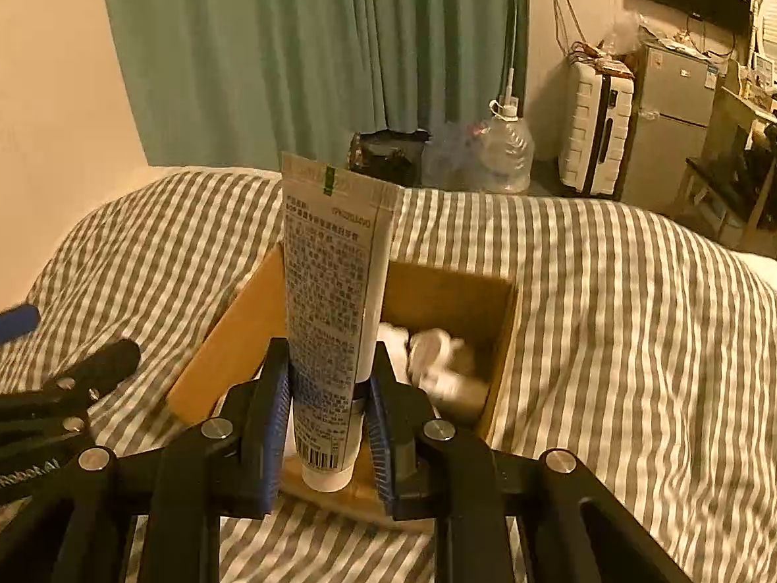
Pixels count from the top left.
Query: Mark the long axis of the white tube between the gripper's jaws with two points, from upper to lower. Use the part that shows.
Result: (340, 155) and (320, 492)
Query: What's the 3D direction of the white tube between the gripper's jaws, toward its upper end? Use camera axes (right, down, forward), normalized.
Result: x=0.11, y=-0.89, z=-0.45
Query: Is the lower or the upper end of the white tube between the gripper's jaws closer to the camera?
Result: Upper
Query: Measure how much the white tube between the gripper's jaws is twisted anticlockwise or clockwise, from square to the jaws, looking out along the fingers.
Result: 2° clockwise
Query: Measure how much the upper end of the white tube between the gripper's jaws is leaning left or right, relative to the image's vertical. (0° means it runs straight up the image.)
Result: 3° right
